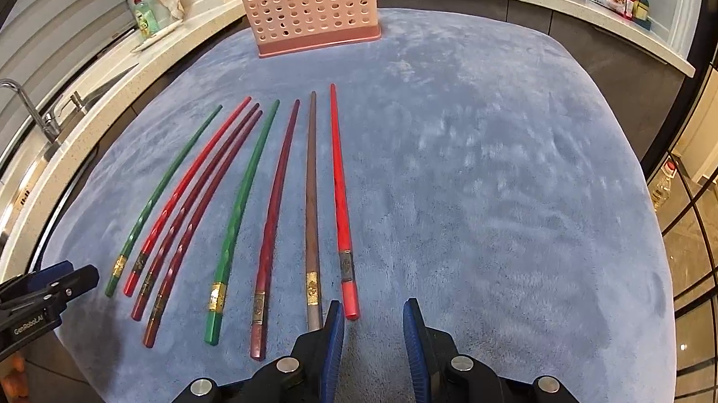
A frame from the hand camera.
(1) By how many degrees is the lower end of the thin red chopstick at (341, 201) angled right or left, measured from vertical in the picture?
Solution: right by 5 degrees
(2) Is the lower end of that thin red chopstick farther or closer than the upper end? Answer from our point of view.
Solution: closer
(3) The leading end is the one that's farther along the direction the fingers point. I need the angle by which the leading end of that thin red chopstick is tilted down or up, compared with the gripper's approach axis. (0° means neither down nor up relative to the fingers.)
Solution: up by 44 degrees
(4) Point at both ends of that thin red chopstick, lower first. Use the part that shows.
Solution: (353, 320) and (332, 83)
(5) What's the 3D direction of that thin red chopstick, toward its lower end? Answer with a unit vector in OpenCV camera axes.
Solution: (0.11, 0.77, -0.63)
